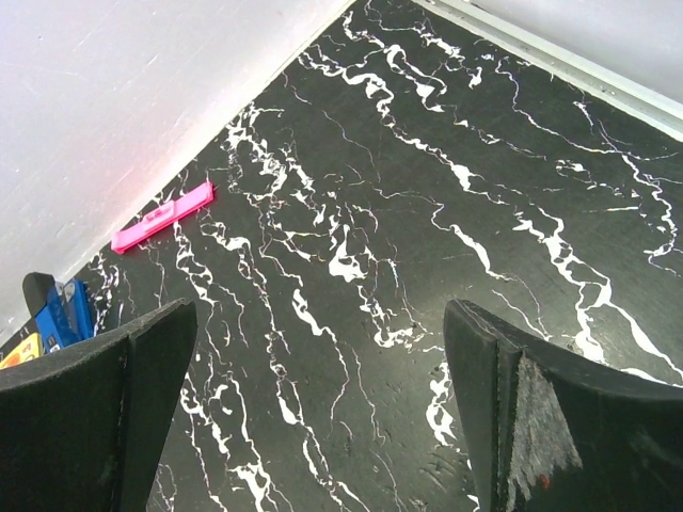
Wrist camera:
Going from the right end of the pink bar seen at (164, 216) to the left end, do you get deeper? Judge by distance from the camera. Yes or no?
yes
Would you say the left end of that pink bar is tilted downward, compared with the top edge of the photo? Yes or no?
yes
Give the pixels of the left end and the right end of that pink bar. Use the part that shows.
(111, 249) and (213, 186)
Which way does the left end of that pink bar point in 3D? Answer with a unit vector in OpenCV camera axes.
x=-0.86, y=0.44, z=0.25
